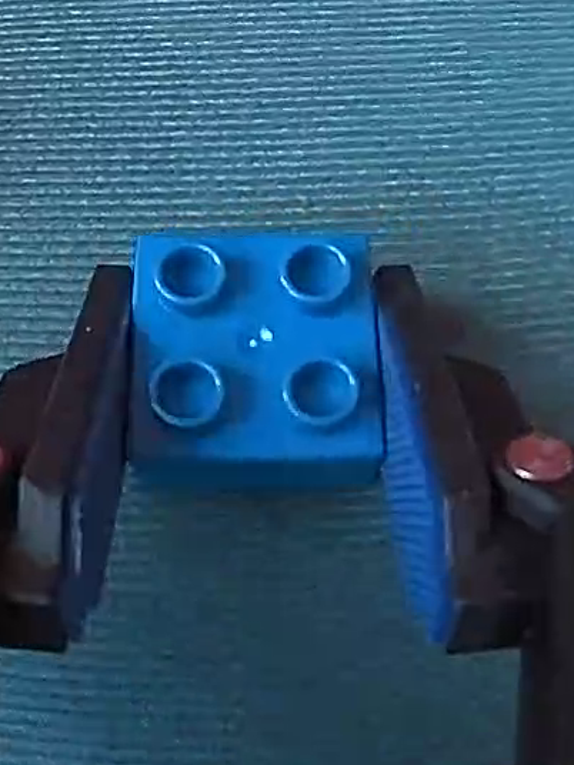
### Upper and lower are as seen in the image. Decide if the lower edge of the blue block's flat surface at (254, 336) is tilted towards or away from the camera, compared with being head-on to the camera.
Towards

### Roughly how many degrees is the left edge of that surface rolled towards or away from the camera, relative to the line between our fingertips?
0°

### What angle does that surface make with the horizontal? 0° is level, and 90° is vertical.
4°

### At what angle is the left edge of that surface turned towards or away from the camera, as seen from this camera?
1° towards

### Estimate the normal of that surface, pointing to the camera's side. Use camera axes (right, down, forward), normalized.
(0.04, -0.25, -0.97)

